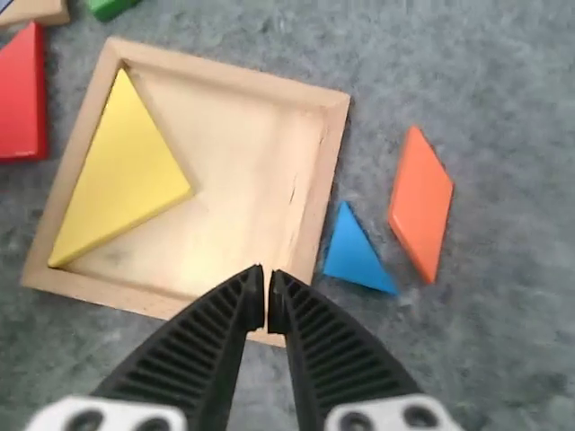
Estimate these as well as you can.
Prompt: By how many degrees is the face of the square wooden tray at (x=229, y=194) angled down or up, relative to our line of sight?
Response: 13° up.

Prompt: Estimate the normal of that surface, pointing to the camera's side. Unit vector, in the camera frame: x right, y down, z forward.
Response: [0.03, -0.18, -0.98]

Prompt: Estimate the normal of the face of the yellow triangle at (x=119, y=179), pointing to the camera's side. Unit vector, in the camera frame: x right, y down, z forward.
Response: [0.02, -0.19, -0.98]

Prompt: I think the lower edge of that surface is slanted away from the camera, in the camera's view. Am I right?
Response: No.

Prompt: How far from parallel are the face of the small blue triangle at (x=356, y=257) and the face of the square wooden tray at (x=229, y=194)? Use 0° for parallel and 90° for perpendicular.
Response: 2°.

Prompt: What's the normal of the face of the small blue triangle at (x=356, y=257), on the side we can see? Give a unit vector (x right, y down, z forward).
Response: [0.00, -0.16, -0.99]

